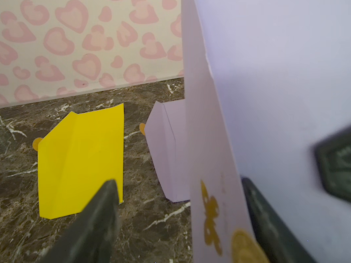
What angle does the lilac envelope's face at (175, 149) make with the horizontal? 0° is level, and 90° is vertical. 2°.
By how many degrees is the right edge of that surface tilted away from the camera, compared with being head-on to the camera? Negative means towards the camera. -4
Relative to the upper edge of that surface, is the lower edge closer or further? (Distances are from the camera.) Closer.
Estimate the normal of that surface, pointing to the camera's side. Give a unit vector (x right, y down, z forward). (-0.06, -0.66, -0.75)
